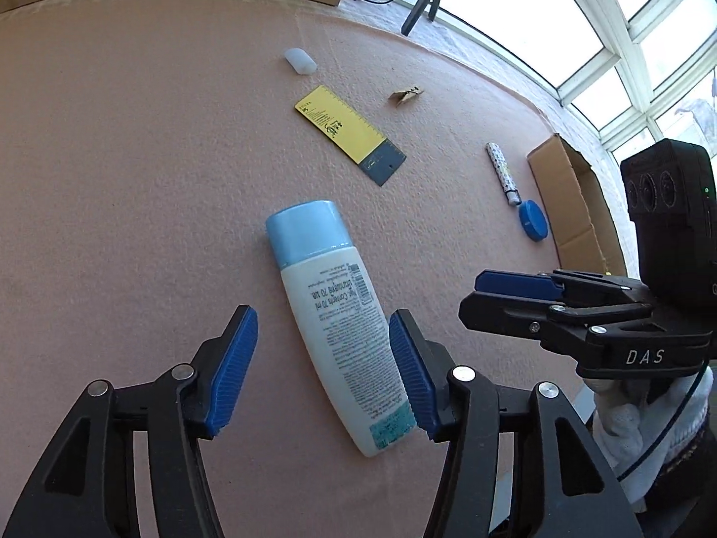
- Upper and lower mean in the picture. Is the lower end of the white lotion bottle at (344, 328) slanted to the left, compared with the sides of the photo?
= No
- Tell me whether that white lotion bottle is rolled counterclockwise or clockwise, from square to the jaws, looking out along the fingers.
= CCW
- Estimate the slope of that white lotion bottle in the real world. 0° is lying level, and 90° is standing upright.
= 3 deg
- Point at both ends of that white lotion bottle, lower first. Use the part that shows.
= (389, 450) and (300, 203)
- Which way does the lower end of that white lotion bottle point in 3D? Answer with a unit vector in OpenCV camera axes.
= x=0.35, y=0.94, z=-0.06
